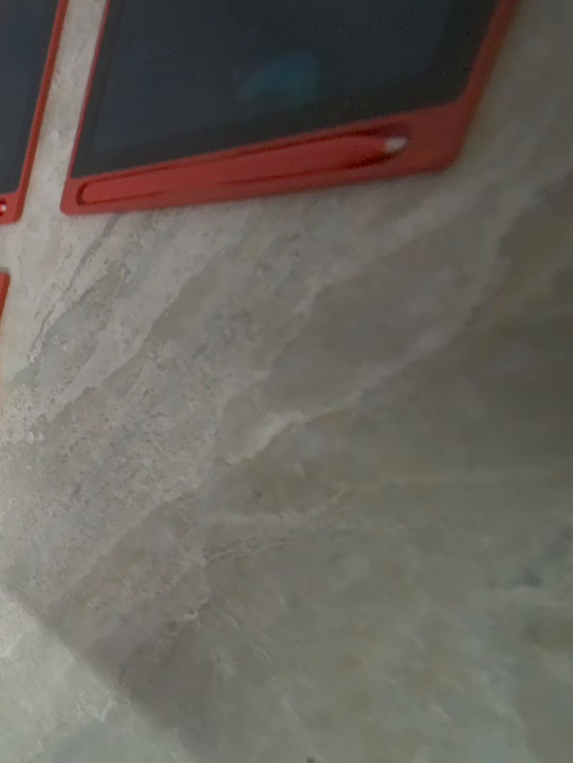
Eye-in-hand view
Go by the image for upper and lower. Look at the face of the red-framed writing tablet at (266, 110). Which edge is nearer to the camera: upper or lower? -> Lower
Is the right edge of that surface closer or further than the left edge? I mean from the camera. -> Closer
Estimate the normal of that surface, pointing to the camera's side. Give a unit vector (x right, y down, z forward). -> [-0.41, -0.10, -0.90]
